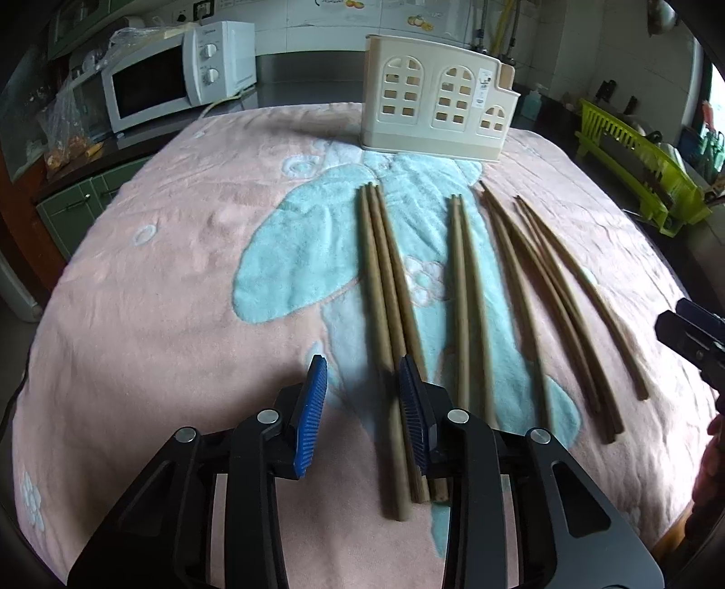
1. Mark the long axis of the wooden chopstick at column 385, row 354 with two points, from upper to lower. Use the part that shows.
column 361, row 186 and column 406, row 520
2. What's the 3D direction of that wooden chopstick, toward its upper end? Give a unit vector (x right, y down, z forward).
x=-0.08, y=-0.80, z=0.59
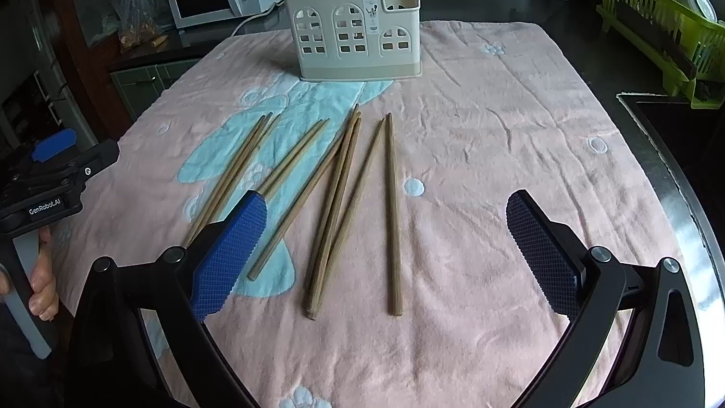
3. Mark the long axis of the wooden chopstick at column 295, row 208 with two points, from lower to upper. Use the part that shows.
column 250, row 279 and column 342, row 136
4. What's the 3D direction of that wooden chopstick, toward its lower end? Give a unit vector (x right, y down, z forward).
x=-0.38, y=0.79, z=-0.48
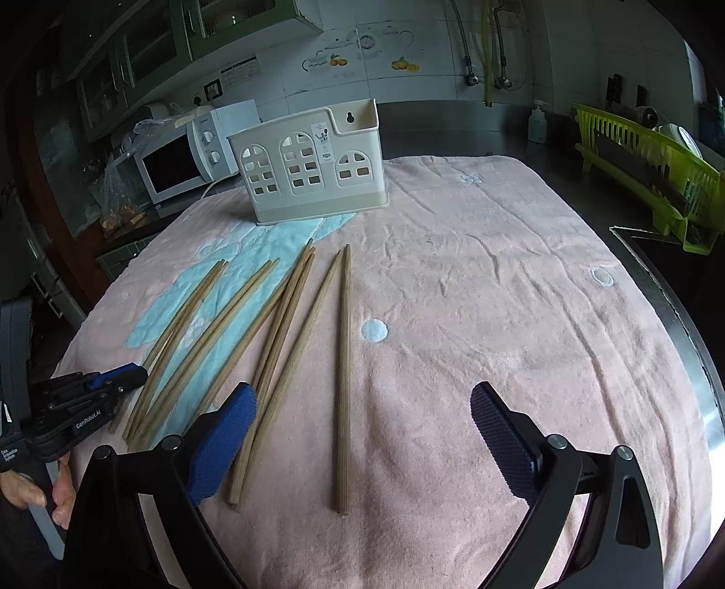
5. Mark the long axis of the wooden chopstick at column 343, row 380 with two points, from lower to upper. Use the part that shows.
column 342, row 514 and column 347, row 244
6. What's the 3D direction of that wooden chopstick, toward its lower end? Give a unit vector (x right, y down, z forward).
x=0.02, y=0.68, z=-0.74
